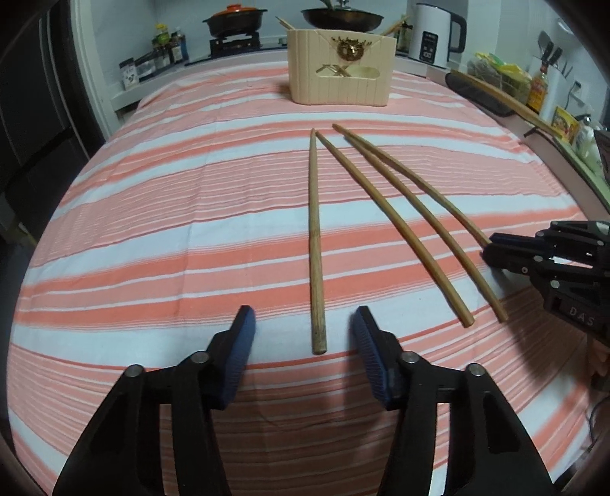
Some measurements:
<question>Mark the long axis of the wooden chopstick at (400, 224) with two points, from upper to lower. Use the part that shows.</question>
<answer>(315, 133) and (470, 326)</answer>
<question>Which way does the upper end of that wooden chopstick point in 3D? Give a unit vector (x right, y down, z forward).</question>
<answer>[-0.37, -0.74, 0.56]</answer>
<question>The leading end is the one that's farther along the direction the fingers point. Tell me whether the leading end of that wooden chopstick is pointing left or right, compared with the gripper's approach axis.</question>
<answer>left</answer>
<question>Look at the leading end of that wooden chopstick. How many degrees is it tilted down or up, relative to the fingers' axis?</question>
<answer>38° up</answer>
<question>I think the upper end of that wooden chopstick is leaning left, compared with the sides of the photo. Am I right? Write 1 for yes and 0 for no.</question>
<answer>1</answer>
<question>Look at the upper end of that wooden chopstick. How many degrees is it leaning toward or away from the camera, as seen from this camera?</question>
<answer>35° away</answer>
